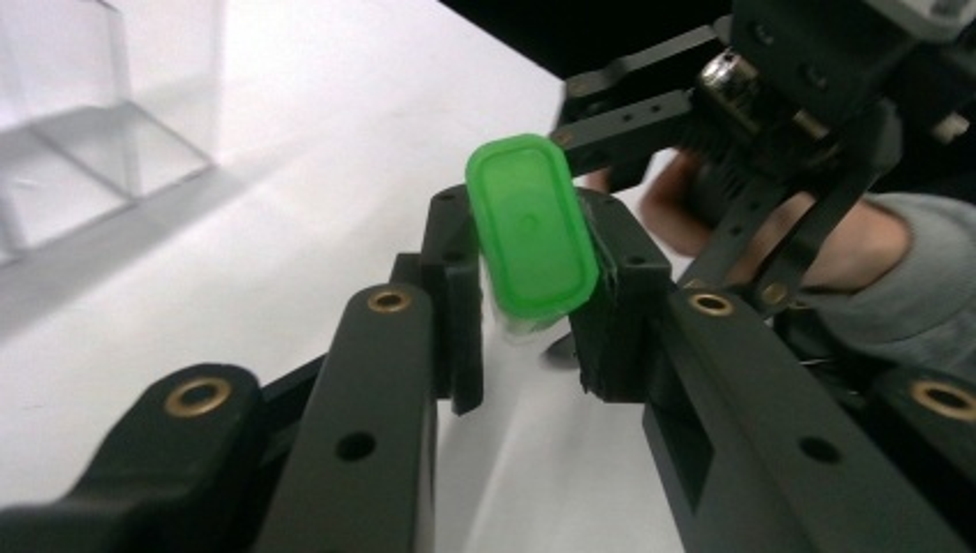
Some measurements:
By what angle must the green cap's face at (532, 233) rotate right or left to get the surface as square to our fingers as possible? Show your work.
Normal (right, down, forward): [0.00, -0.14, -0.99]
Fingers: [0.00, -0.30, 0.95]
Result: 0°.
